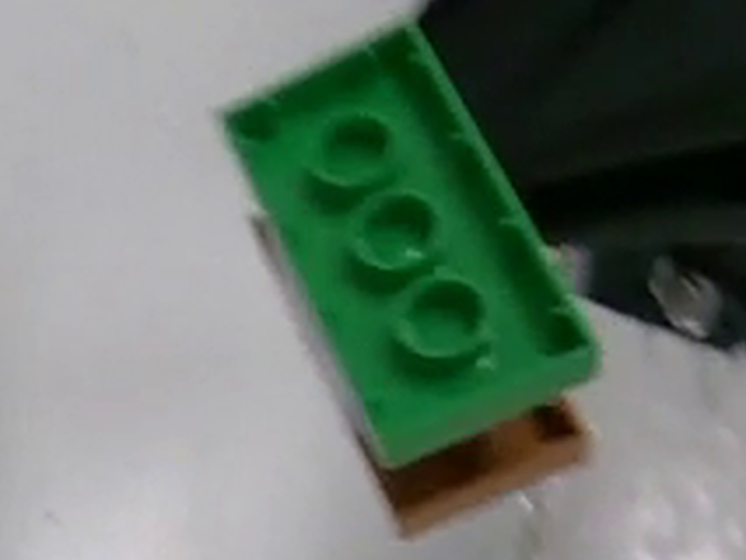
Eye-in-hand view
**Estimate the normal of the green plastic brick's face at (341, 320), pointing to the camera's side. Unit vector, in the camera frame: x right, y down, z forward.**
(-0.13, -0.50, -0.86)

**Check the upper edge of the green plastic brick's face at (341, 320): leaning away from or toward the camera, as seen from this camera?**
Away

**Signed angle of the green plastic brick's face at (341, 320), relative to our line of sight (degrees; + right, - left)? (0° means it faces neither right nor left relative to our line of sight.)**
-10

